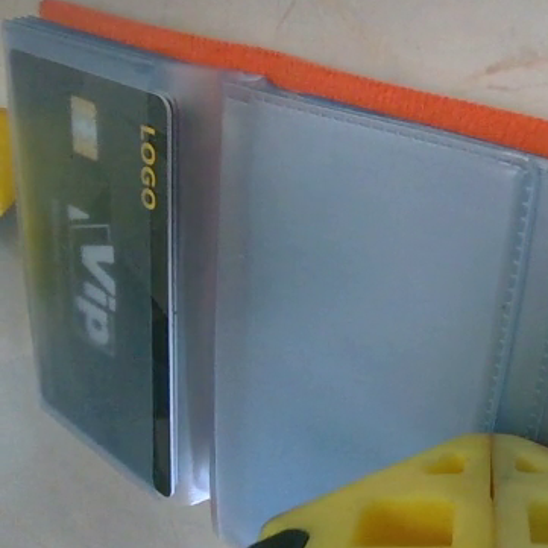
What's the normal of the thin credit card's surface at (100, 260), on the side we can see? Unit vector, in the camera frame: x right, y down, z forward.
[-0.76, 0.22, -0.61]

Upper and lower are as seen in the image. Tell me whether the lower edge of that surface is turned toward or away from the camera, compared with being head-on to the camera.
away

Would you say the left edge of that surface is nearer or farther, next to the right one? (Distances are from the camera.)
farther

